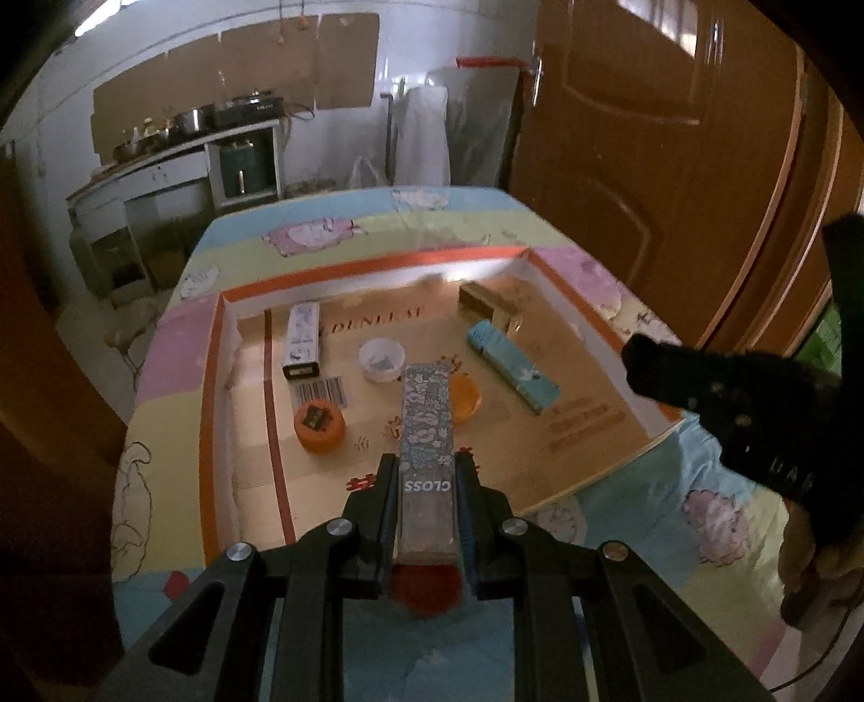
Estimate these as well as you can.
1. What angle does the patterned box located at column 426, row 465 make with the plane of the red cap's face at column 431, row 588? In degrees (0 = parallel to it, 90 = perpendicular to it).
13 degrees
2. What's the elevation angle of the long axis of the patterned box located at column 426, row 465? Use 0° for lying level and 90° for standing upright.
3 degrees
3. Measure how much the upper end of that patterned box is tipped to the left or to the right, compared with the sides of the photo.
1 degree right
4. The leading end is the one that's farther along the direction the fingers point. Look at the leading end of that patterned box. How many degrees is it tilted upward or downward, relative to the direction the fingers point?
36 degrees up
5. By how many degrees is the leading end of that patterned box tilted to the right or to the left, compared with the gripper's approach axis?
1 degree right
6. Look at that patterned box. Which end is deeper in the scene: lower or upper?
Upper
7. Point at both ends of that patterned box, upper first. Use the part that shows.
column 427, row 360 and column 425, row 569
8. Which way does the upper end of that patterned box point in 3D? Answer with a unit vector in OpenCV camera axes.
x=0.00, y=-0.73, z=0.68
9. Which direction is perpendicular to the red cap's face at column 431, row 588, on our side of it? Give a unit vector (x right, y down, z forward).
x=0.20, y=-0.49, z=-0.85
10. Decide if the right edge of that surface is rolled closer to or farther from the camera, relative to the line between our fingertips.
Farther
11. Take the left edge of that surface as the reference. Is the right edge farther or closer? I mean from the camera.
Farther
